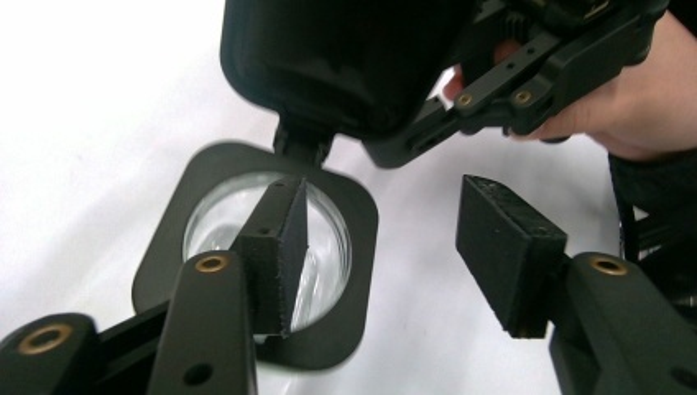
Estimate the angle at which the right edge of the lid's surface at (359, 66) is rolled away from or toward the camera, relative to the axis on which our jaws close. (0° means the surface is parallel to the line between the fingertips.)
7° toward
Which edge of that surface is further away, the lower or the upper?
lower
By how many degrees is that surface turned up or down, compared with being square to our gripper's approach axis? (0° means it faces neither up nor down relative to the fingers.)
28° down
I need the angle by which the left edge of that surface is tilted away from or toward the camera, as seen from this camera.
7° away
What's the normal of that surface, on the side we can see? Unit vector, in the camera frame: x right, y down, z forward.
x=-0.13, y=0.71, z=-0.69
